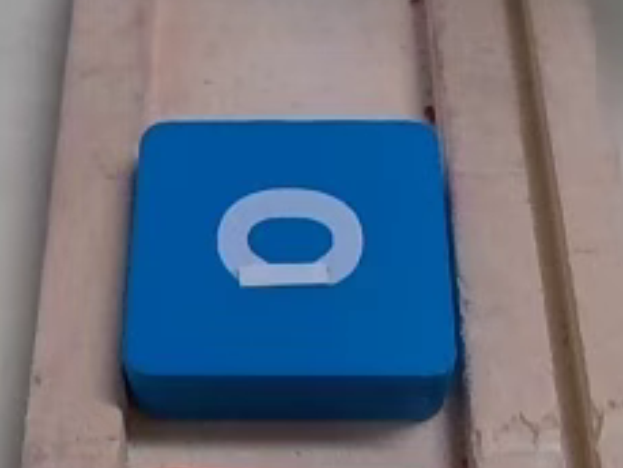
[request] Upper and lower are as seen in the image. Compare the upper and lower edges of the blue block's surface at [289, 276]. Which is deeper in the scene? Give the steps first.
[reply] Normal (right, down, forward): (0.04, -0.61, -0.79)
Result: the upper edge
